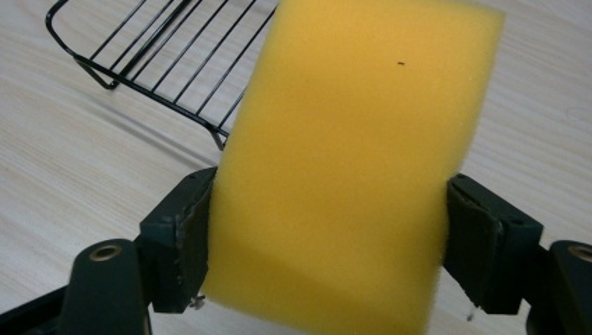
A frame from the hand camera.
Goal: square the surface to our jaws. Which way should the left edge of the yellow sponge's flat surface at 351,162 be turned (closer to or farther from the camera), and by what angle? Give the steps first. Normal (right, down, forward): [-0.02, -0.09, -1.00]
Line between the fingertips: [1.00, 0.01, 0.01]
Result: turn it 1° closer to the camera
